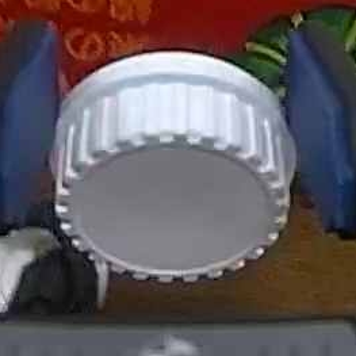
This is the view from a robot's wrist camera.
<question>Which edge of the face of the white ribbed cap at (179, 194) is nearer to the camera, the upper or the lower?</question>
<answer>The upper edge</answer>
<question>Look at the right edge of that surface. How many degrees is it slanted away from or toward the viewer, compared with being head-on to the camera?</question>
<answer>Toward the viewer by 1°</answer>
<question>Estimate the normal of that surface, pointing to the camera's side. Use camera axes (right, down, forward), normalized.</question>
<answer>[-0.02, 0.59, -0.80]</answer>
